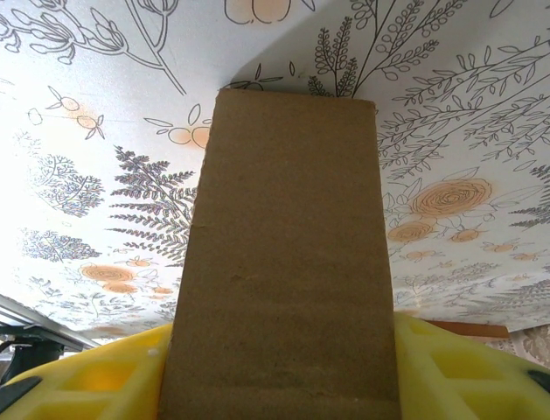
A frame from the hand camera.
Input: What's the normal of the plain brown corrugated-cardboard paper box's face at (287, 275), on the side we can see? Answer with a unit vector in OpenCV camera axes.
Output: [0.08, -0.39, -0.92]
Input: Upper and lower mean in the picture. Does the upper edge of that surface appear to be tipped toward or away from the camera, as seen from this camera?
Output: away
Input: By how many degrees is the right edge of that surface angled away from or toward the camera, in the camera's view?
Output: away by 7 degrees
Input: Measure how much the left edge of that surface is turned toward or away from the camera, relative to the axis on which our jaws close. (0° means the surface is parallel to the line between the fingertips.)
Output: toward by 5 degrees
